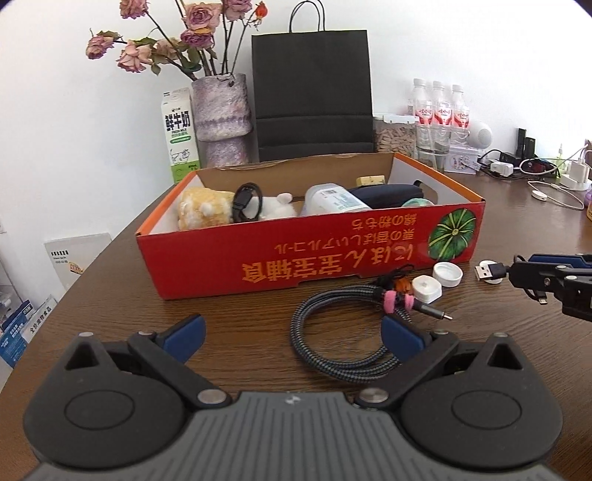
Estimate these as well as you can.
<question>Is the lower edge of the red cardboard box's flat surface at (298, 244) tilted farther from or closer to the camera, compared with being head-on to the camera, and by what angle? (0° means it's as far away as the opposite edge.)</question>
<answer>33° farther.</answer>
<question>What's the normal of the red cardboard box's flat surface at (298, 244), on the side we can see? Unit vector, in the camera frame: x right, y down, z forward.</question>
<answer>(0.11, 0.52, -0.85)</answer>
